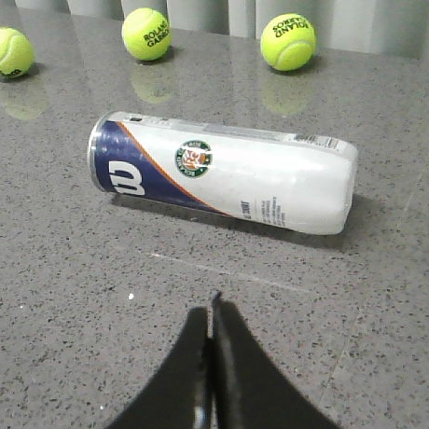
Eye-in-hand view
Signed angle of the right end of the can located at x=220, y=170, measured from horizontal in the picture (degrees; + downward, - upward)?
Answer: 10
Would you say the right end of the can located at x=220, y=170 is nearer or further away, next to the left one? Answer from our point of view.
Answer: Nearer
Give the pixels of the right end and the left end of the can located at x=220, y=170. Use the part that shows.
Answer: x=353, y=193 and x=88, y=146
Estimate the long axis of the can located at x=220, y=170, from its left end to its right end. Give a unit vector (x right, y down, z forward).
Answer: x=0.93, y=0.20, z=-0.31
